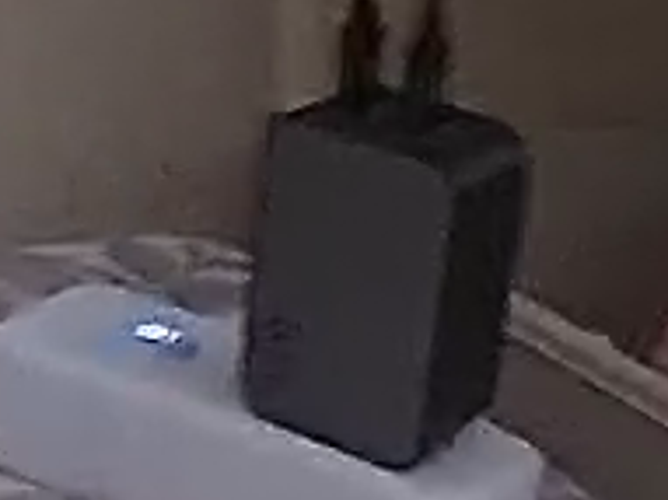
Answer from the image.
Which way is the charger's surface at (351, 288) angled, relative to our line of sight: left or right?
left
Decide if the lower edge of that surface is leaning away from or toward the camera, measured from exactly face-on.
away from the camera
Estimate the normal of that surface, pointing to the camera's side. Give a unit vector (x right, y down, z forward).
[-0.39, 0.31, -0.87]
